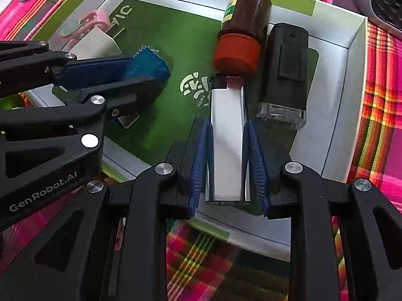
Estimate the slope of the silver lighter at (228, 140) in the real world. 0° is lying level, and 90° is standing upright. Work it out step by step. Ends: upper (227, 76); lower (229, 204)
Axis, lower to upper (right, down, forward): [0.03, -0.97, 0.23]
Up: [-0.16, -0.23, -0.96]
Result: 0 degrees
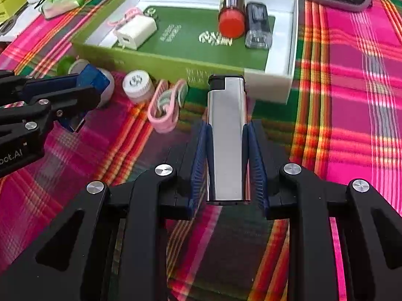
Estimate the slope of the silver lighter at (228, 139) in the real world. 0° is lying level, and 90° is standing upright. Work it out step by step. Ends: upper (227, 74); lower (228, 203)
Axis, lower to upper (right, down, forward): [0.05, -0.94, 0.34]
Up: [-0.15, -0.40, -0.91]
Result: 3 degrees
